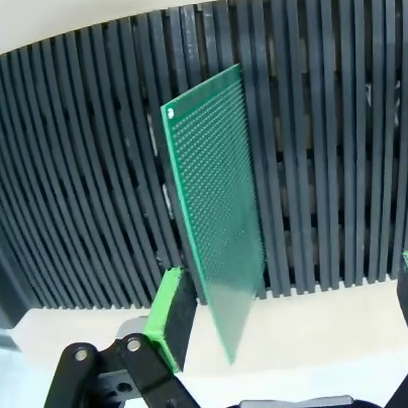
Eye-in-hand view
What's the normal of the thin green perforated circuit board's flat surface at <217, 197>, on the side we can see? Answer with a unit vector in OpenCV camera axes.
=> [0.92, 0.03, -0.40]
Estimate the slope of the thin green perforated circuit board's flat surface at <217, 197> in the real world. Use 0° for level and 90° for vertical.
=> 75 deg
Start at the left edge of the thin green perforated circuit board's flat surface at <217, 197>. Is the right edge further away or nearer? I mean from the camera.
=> Further away
